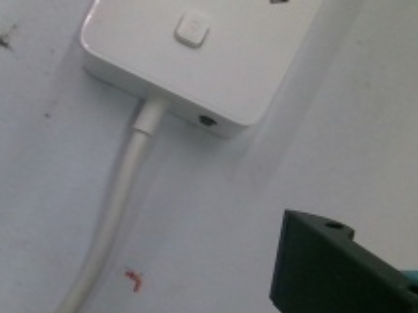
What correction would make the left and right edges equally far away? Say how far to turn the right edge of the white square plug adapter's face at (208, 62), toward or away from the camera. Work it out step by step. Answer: Normal (right, down, forward): [0.21, -0.09, -0.97]
Result: Turn it toward the camera by 12 deg.
